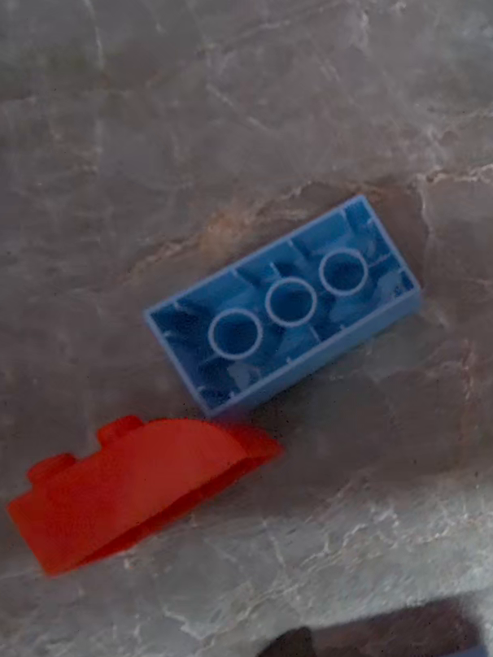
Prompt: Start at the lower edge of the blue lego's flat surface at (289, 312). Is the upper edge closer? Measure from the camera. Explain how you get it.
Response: Normal (right, down, forward): (-0.32, -0.12, -0.94)
Result: No.

